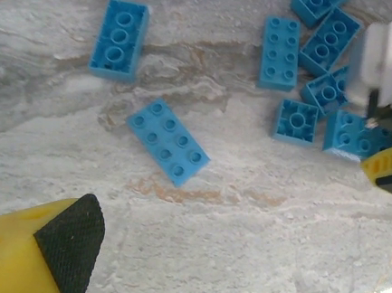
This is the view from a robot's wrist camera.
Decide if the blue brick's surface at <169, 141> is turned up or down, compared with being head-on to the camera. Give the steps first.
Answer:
Normal (right, down, forward): (0.05, -0.18, -0.98)
Result: up
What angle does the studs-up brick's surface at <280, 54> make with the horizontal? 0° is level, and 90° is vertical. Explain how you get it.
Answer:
Normal (right, down, forward): (0.00, -0.16, -0.99)
Up: (0.02, -0.16, -0.99)
Result: 1°
